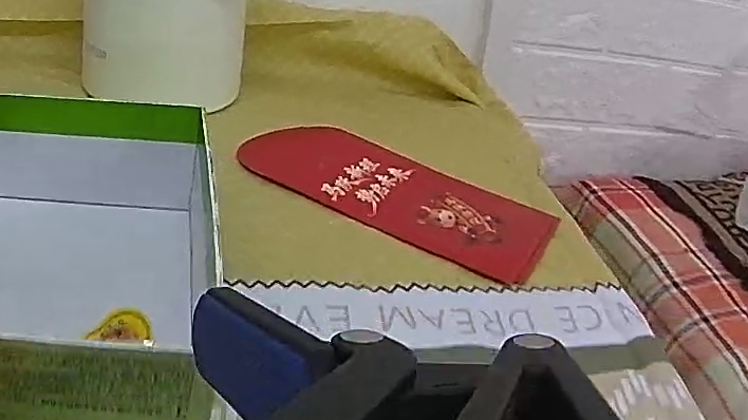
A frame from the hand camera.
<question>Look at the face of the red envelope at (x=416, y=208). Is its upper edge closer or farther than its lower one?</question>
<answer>Farther</answer>
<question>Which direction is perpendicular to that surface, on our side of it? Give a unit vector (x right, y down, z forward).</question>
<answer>(0.18, -0.86, -0.48)</answer>
